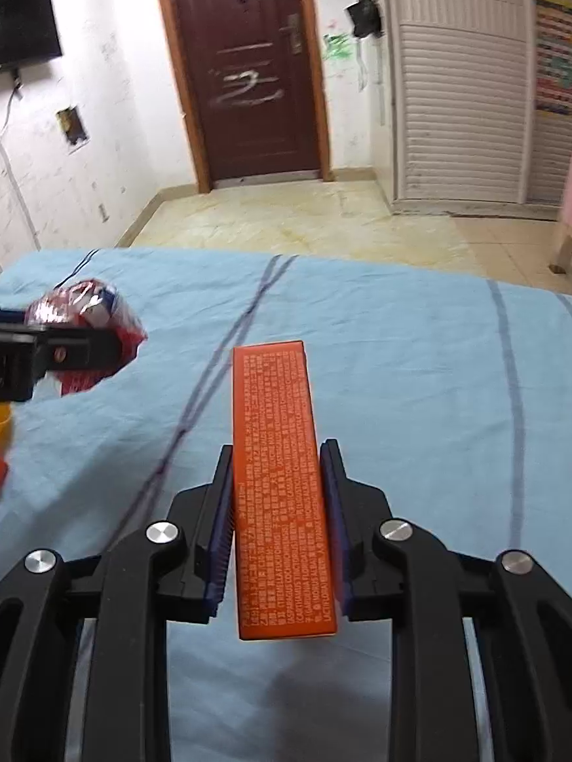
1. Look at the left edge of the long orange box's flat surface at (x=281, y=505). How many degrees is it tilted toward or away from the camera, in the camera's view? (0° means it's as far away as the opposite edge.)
away by 8°
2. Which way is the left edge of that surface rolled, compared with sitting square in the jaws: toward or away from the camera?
away
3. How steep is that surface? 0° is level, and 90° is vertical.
6°
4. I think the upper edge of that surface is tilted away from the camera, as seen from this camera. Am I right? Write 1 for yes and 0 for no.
1
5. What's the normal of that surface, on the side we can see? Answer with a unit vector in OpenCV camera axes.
[-0.12, -0.60, -0.79]
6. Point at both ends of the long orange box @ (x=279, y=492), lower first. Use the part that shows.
(x=290, y=640) and (x=268, y=342)
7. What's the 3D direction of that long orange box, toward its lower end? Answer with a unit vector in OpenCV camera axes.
[0.08, 0.79, -0.61]
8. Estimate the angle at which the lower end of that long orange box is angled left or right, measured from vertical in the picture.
right by 4°
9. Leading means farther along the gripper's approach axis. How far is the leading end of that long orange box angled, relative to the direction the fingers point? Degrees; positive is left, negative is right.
4
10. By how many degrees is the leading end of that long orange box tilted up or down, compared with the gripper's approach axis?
up by 34°
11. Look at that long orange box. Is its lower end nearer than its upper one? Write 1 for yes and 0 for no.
1
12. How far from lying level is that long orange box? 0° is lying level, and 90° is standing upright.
6°
